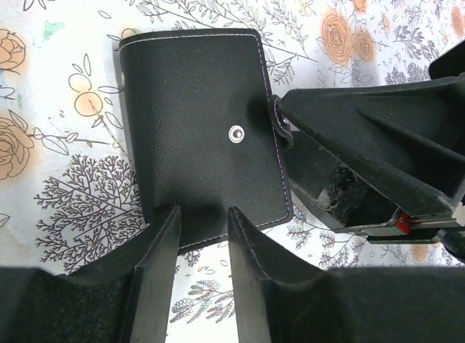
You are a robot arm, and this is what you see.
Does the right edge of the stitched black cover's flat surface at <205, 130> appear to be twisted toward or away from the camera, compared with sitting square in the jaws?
Away.
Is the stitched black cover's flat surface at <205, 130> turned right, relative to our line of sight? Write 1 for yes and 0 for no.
1
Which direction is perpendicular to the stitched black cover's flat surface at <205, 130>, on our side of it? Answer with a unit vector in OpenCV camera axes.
(0.46, -0.02, -0.89)
